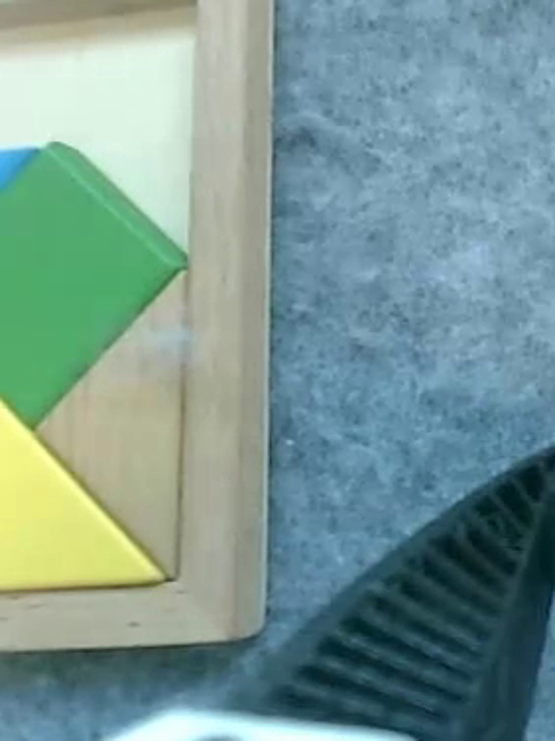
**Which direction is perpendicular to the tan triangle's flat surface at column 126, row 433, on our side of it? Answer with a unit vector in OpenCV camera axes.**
(-0.46, -0.12, -0.88)

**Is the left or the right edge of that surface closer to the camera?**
Right.

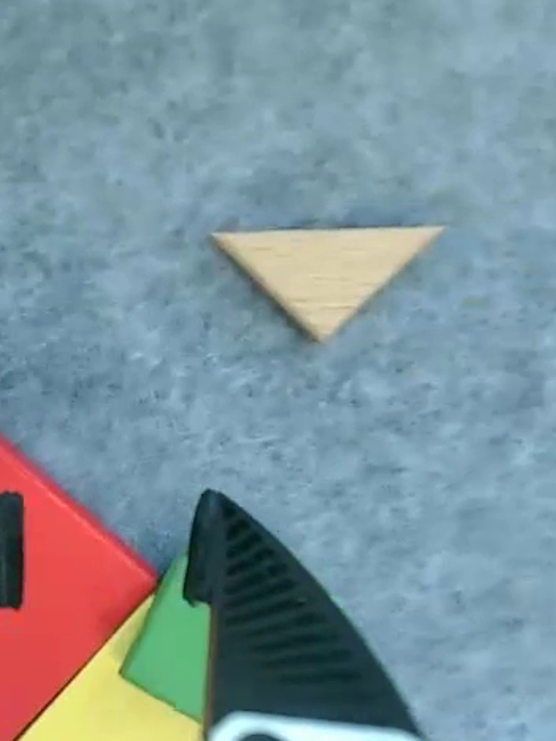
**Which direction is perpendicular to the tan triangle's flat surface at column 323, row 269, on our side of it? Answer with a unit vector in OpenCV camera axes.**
(0.21, 0.07, -0.98)

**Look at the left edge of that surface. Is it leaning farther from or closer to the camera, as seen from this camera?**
Closer.

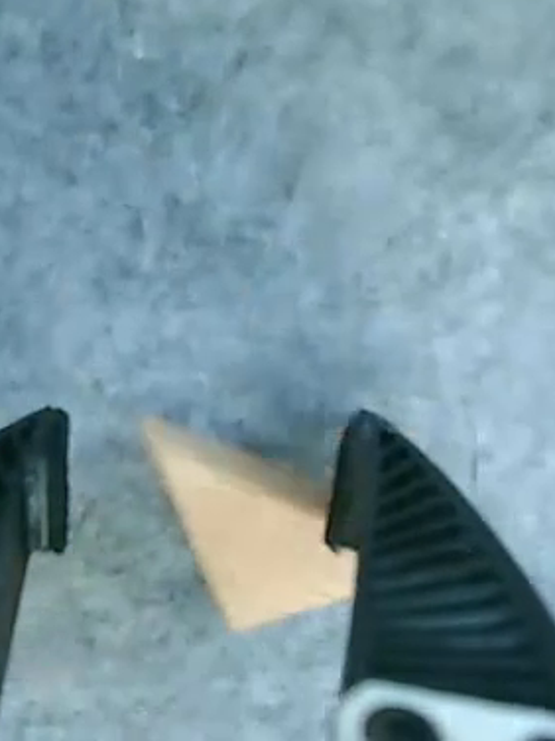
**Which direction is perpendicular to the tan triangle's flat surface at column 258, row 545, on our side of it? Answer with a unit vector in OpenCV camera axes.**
(0.16, 0.45, -0.88)

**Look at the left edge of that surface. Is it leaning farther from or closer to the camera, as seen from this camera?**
Closer.

